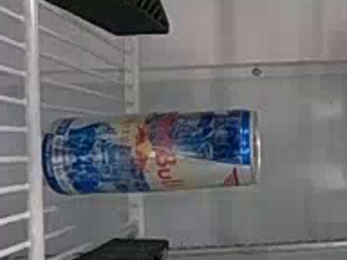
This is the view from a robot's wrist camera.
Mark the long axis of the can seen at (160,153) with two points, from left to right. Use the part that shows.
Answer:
(42,158) and (260,149)
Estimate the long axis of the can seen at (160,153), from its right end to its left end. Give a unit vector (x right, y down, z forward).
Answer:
(-0.96, 0.04, 0.29)
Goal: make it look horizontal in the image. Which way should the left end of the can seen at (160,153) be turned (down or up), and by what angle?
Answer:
Turn it up by 2°.
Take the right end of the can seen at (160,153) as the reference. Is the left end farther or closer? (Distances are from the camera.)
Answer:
Farther.
